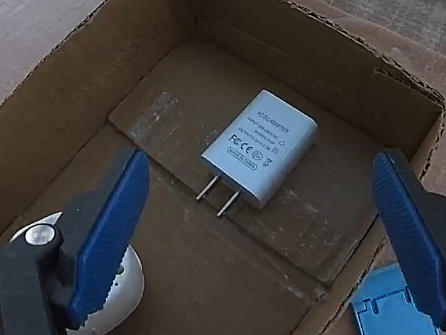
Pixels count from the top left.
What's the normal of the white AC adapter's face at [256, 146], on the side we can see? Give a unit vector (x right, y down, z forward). x=-0.14, y=-0.36, z=-0.92
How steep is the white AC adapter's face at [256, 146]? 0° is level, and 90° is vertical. 2°
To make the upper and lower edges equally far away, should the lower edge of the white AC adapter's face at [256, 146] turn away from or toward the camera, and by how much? turn it 24° away from the camera
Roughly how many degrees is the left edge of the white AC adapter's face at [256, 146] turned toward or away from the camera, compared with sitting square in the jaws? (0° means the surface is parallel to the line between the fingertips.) 4° away
